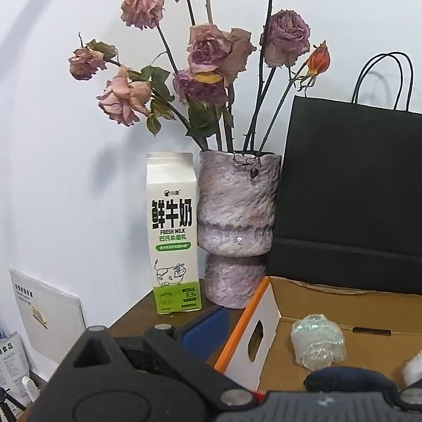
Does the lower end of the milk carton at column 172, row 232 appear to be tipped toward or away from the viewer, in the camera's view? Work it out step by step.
Ends: lower column 180, row 312; upper column 172, row 152
Axis, upper to lower (right, down, forward): [0.01, 0.98, 0.18]
Result: away
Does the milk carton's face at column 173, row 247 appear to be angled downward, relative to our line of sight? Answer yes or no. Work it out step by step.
Normal (right, down, forward): [0.21, 0.20, -0.96]
Result: yes
